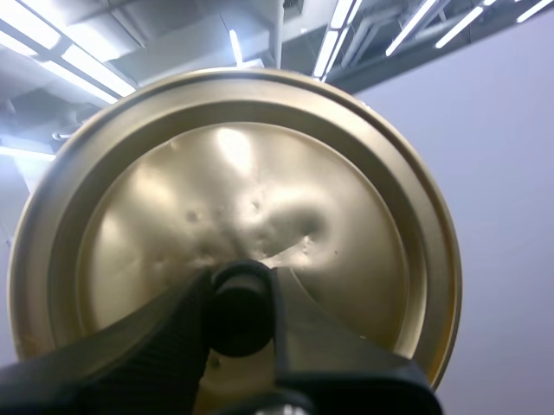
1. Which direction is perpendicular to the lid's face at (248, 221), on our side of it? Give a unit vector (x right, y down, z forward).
[0.02, -0.03, -1.00]
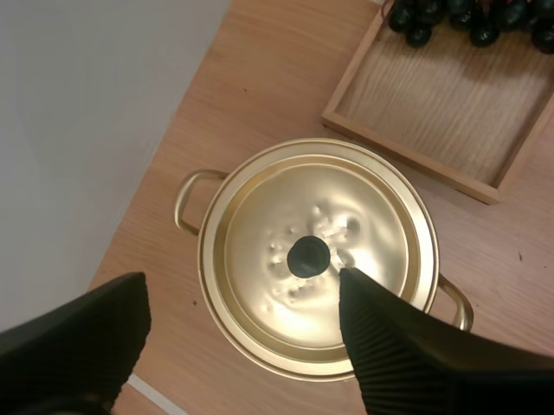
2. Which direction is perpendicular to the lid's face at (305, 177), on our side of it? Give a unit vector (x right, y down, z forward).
[-0.23, -0.05, -0.97]
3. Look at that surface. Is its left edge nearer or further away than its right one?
further away
